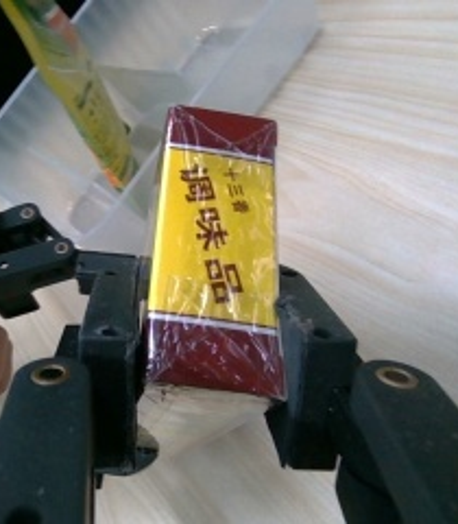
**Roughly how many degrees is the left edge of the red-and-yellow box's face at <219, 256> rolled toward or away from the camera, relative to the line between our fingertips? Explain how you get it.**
Normal (right, down, forward): (0.24, -0.44, -0.87)
Line between the fingertips: (0.98, 0.01, 0.17)
Result: Toward by 5 degrees.

